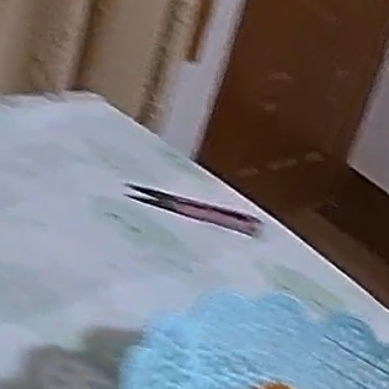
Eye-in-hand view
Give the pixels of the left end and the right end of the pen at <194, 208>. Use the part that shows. <123, 189> and <263, 228>
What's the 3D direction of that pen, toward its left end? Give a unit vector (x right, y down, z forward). (-0.94, -0.24, -0.25)
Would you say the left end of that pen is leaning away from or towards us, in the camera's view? towards
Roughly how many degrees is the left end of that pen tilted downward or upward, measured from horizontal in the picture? up by 15°
